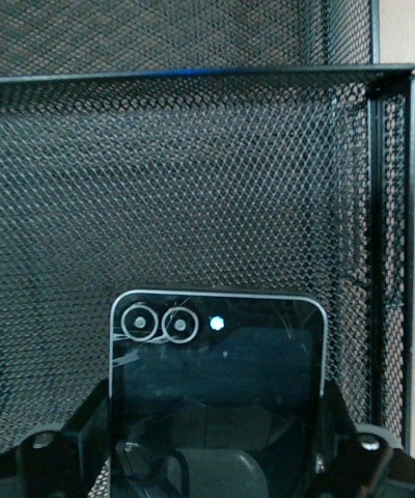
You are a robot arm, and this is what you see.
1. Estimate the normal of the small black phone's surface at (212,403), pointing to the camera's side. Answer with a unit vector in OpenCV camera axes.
x=-0.09, y=0.03, z=-1.00
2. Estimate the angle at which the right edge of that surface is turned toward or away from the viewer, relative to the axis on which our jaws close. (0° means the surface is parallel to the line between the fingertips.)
0 deg
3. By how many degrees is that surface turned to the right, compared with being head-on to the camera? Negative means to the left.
-4
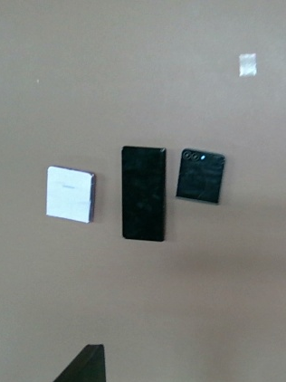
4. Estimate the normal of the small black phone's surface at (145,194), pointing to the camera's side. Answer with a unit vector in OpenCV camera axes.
x=-0.27, y=0.19, z=-0.94
